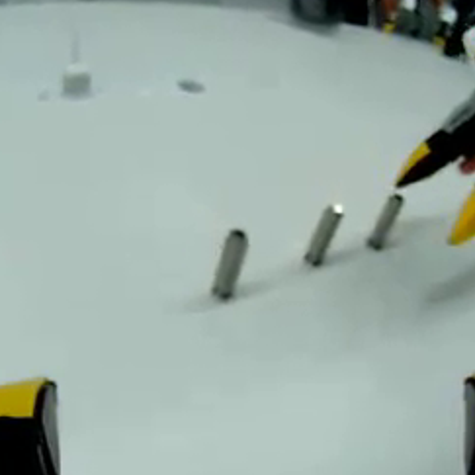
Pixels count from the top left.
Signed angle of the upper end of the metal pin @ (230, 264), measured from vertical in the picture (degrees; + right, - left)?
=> 17
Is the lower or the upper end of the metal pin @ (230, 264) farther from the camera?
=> Lower.
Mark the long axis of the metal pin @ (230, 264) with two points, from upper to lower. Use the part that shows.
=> (240, 229) and (220, 298)
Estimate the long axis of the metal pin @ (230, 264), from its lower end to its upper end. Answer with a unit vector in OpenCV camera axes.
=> x=0.22, y=-0.75, z=-0.63
